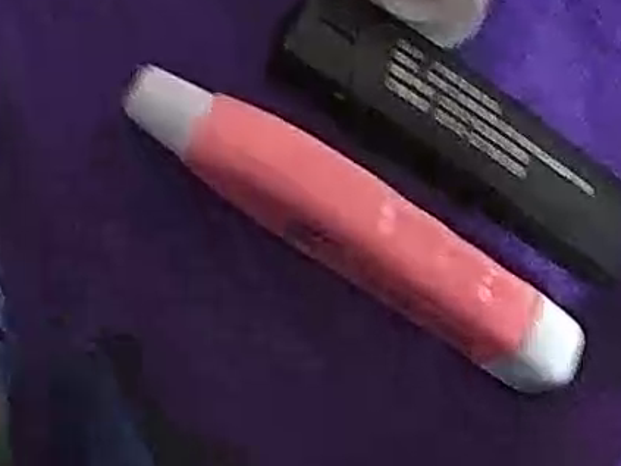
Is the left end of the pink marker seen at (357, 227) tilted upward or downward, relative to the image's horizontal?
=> up
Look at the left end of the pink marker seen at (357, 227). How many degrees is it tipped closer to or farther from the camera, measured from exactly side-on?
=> 17 degrees closer
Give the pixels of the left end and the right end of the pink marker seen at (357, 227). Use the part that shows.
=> (132, 82) and (572, 378)
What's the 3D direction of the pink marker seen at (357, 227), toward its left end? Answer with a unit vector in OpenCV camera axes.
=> (-0.82, -0.52, -0.23)
